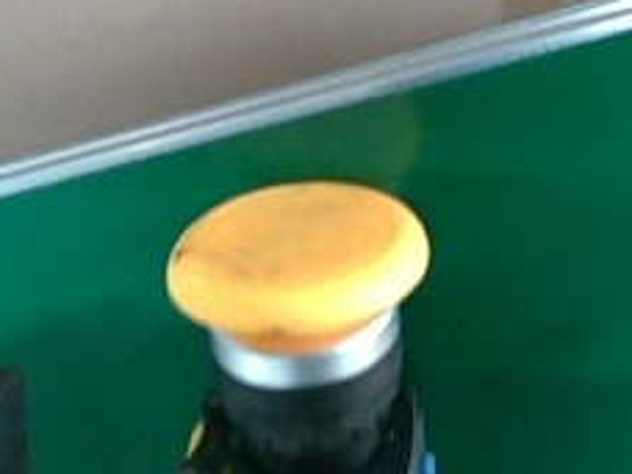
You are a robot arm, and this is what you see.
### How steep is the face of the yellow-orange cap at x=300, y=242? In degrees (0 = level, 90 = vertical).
78°

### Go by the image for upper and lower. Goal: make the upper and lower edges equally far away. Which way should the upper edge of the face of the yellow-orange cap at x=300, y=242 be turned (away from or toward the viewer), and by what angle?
Turn it toward the viewer by 58°

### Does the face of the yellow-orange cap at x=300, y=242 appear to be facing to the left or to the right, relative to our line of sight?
To the left

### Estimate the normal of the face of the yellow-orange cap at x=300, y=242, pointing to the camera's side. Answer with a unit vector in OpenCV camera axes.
(-0.10, -0.85, -0.52)

